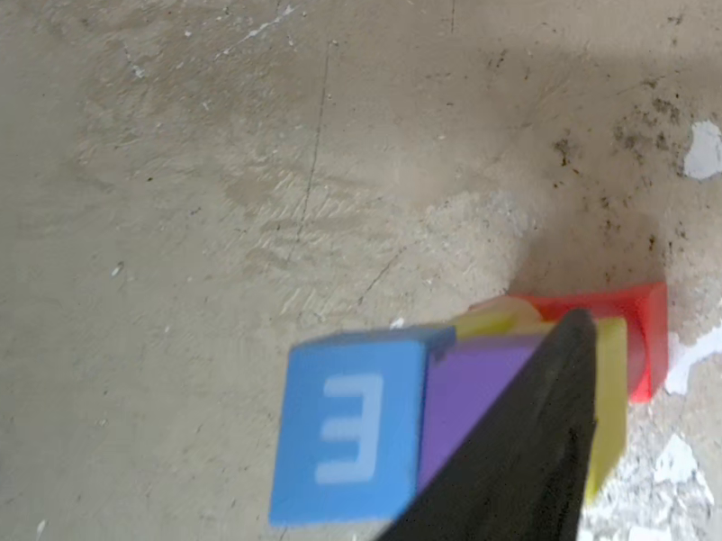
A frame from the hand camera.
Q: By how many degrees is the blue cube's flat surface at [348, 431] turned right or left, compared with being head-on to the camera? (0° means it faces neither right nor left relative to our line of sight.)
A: 34 degrees left
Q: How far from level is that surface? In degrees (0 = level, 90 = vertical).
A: 2 degrees
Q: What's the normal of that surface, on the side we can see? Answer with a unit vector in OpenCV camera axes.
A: (-0.57, 0.05, -0.82)
